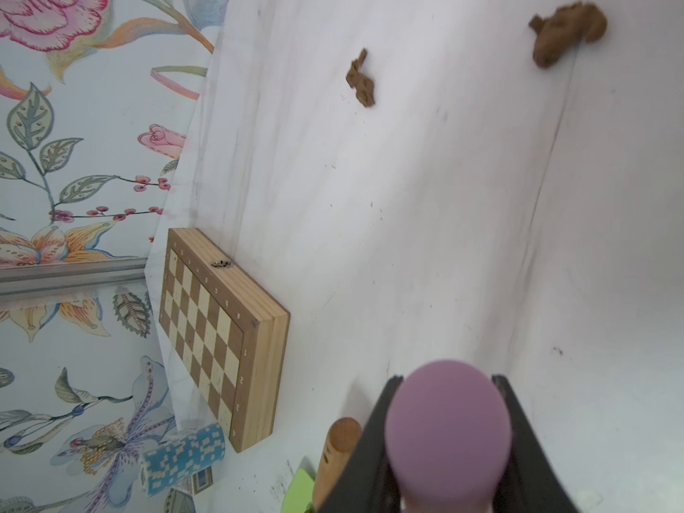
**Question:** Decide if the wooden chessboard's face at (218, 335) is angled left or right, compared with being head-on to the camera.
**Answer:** left

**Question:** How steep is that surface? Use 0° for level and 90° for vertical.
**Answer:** 0°

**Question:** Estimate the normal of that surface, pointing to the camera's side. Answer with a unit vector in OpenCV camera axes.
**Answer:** [-0.79, 0.06, -0.61]

